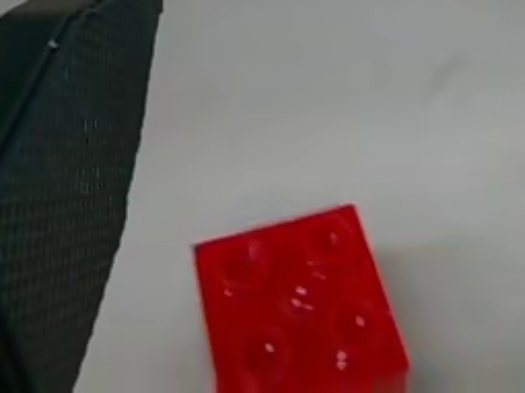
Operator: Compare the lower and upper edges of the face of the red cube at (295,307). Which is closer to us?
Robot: The lower edge.
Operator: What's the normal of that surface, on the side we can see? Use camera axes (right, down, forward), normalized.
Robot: x=0.00, y=-0.44, z=-0.90
